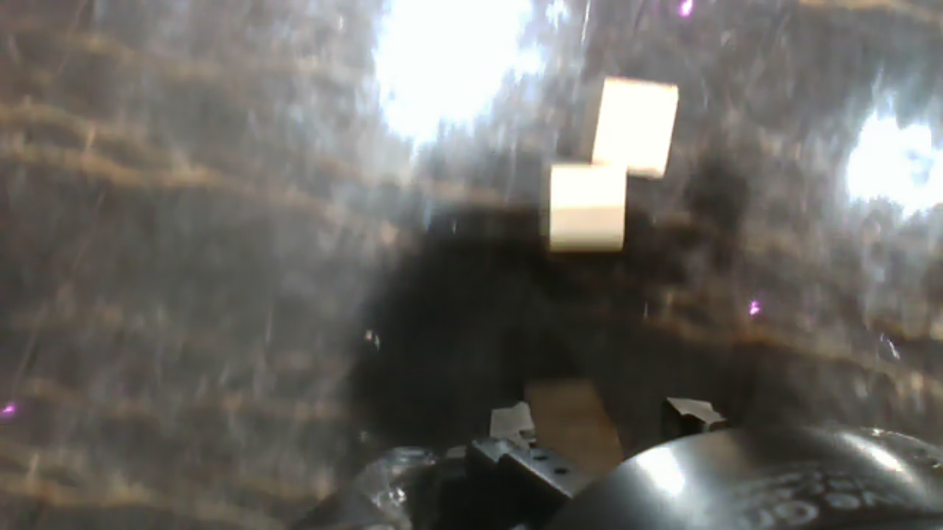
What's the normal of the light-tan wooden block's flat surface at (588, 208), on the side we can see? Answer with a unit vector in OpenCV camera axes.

[0.04, 0.19, -0.98]

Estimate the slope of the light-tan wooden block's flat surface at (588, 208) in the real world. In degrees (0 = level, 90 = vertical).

1°.

